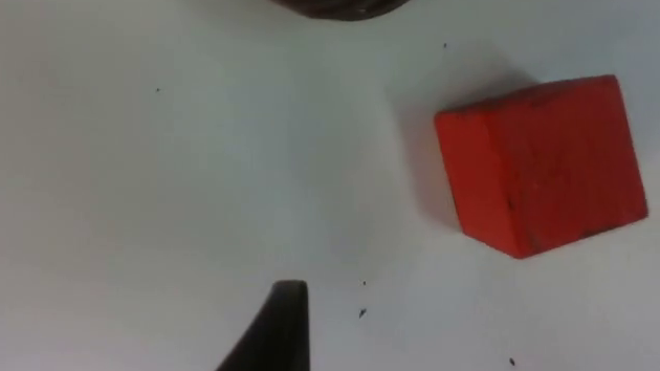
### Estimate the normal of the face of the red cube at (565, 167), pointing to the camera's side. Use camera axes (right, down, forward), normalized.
(0.17, 0.05, -0.98)

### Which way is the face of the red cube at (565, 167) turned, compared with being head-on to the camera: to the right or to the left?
right

